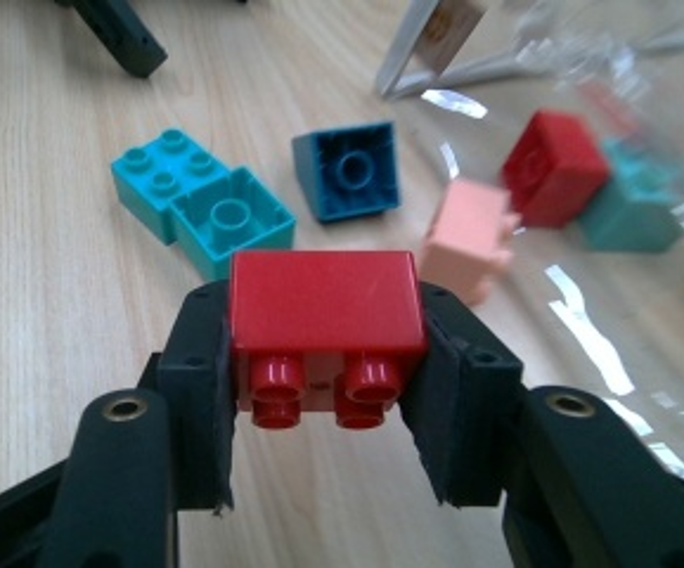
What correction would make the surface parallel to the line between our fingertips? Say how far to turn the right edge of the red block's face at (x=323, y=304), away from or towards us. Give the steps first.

Normal (right, down, forward): (0.10, -0.53, -0.84)
Line between the fingertips: (0.99, 0.01, 0.14)
Result: turn it away from us by 1°

